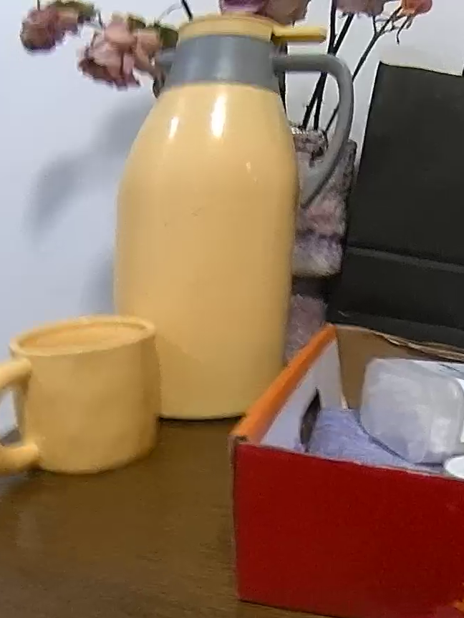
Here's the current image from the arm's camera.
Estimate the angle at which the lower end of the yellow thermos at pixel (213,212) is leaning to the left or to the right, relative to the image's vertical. To the left by 1 degree.
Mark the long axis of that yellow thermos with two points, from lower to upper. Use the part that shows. (217,419) and (226,11)
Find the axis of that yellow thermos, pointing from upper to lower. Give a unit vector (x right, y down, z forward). [0.03, 1.00, 0.04]
